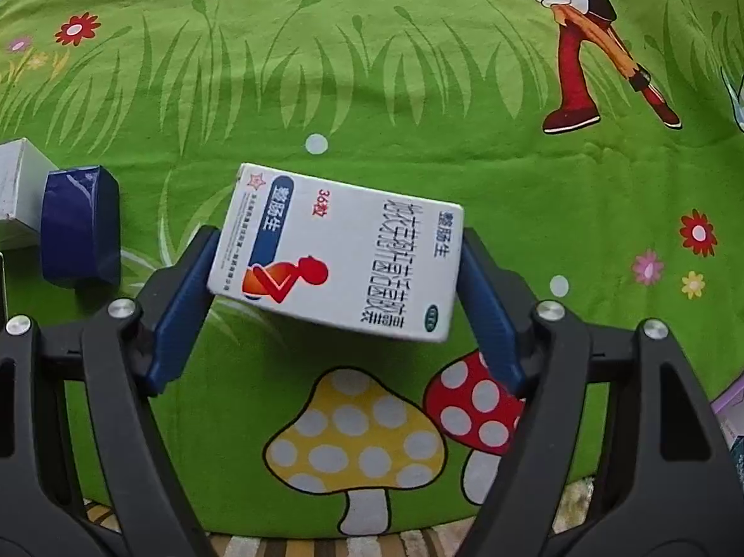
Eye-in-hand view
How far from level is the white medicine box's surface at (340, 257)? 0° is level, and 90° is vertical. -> 2°.
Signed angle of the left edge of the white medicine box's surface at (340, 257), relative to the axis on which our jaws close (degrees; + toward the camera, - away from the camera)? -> 1
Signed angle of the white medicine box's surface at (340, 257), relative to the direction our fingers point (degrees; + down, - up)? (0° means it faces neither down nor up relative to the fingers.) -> -45
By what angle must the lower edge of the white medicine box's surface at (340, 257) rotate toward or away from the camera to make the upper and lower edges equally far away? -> Turn it 11° away from the camera.
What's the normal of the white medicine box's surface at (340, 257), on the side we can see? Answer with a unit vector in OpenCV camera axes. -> (0.10, -0.14, -0.98)
